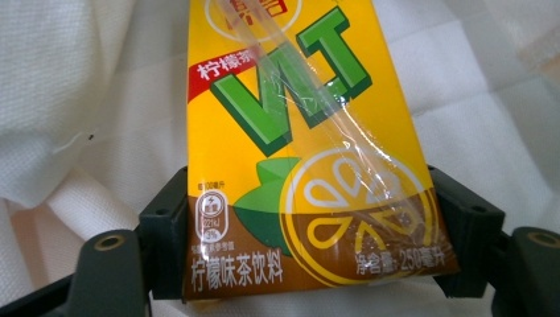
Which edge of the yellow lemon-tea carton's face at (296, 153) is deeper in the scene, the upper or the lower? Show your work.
Normal (right, down, forward): [-0.01, -0.35, -0.94]
Result: upper
